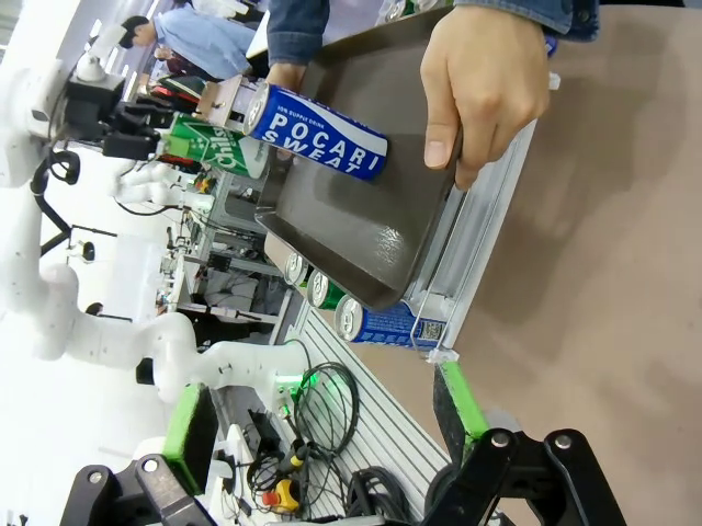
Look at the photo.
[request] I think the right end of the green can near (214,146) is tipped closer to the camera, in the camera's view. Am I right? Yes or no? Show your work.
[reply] Ends: right (265,163); left (162,129)
Axis, left to right (right, down, forward): [0.80, 0.21, 0.56]
Result: No.
